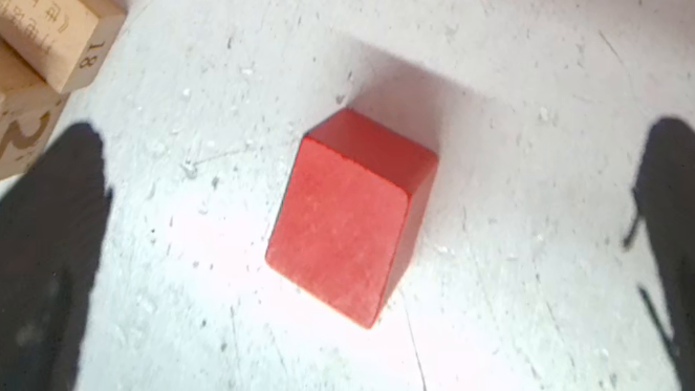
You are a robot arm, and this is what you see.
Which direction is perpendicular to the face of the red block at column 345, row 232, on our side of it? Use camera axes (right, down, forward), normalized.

x=-0.32, y=0.30, z=-0.90

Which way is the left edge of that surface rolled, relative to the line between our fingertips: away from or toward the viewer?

away from the viewer

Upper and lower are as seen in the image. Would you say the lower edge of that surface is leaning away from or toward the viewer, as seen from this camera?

away from the viewer

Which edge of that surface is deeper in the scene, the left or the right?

the left edge

